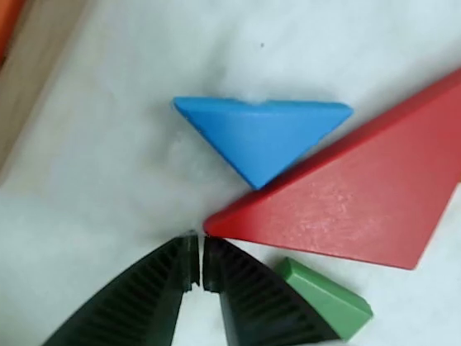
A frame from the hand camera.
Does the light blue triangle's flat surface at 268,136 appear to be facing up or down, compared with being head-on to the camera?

down

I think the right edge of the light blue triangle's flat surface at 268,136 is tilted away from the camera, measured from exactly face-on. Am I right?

yes

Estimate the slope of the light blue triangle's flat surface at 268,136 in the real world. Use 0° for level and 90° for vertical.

8°

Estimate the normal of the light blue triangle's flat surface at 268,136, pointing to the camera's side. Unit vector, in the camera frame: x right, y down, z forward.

x=0.18, y=0.39, z=-0.90

